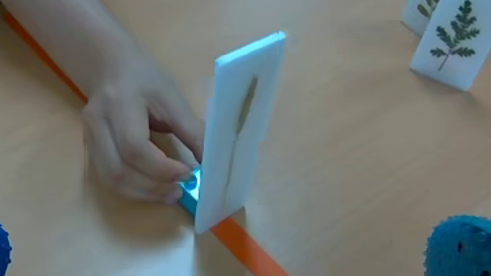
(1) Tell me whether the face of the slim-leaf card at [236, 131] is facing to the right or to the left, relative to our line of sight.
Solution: to the right
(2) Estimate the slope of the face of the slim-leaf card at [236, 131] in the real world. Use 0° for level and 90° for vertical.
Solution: 86°
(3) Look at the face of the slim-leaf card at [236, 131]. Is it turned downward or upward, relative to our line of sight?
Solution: downward
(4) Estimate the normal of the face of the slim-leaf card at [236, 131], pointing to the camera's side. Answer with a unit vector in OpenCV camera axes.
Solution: (0.68, 0.53, -0.51)
